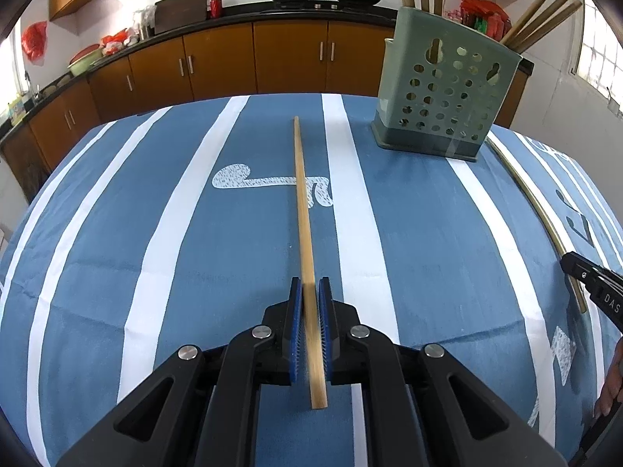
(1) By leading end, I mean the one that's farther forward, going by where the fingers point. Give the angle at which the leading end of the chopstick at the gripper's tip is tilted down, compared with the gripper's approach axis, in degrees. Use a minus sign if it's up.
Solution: -34
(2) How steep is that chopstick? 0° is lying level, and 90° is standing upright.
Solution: 2 deg
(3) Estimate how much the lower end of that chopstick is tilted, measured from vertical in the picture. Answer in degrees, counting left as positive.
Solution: -5
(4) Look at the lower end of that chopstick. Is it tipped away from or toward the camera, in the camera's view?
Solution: toward the camera
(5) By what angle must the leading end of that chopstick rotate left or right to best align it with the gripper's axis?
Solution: turn it 5 deg right
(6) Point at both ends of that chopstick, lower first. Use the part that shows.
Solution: <319, 408> and <295, 116>
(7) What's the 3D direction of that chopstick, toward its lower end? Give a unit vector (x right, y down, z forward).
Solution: x=0.08, y=0.78, z=-0.62
